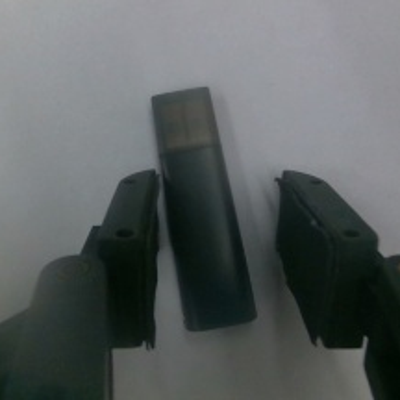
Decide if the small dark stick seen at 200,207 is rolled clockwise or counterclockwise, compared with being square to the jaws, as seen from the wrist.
counterclockwise
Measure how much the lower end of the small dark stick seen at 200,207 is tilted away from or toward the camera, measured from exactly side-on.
0°
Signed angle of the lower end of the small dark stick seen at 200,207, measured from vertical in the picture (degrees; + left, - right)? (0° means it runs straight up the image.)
-11
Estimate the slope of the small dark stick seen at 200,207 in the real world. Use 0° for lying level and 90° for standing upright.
0°
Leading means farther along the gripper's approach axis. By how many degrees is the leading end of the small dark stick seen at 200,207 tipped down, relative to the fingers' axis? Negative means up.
-68
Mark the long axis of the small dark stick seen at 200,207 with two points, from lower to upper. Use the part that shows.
223,327 and 178,91
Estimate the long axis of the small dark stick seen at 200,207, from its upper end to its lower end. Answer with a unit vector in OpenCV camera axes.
[0.18, 0.98, -0.01]
